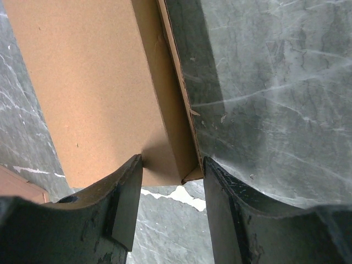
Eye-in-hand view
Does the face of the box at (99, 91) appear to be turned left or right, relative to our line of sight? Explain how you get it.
Normal (right, down, forward): [-0.49, 0.26, -0.84]
Result: left
